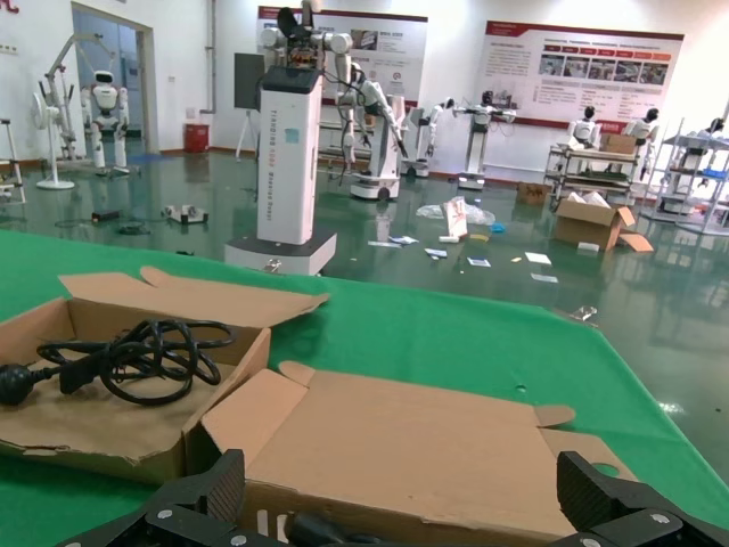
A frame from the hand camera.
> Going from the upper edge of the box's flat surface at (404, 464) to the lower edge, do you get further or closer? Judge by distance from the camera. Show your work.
Normal (right, down, forward): [0.13, -0.98, -0.12]
Result: closer
